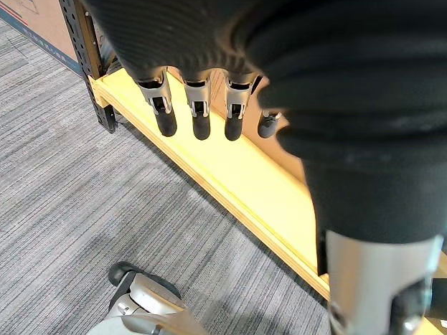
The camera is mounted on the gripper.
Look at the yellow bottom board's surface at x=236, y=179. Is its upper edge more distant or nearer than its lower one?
More distant
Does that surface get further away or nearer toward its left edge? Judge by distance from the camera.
Nearer
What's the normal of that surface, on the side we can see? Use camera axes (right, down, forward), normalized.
x=0.26, y=-0.35, z=-0.90
